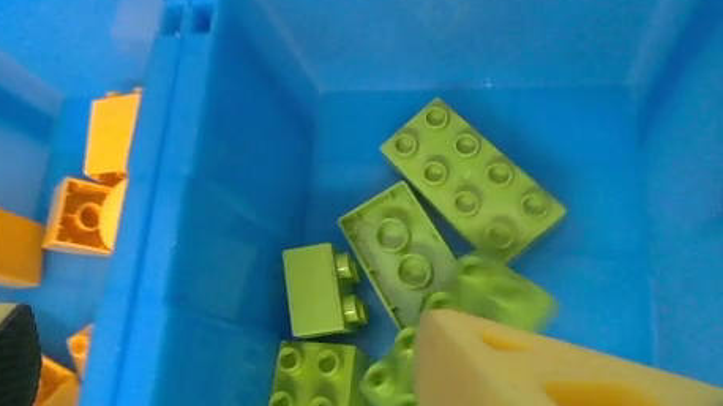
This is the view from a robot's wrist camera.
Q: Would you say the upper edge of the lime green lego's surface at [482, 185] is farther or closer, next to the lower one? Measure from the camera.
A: farther
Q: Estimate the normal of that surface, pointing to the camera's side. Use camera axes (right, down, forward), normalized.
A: (-0.15, -0.25, -0.96)
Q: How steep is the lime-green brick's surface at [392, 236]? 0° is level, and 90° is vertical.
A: 12 degrees
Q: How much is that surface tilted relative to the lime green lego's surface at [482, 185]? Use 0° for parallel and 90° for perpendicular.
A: 14 degrees
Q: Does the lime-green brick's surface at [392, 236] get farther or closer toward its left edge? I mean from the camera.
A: farther
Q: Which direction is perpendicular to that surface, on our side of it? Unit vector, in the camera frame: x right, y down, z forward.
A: (-0.35, -0.12, -0.93)
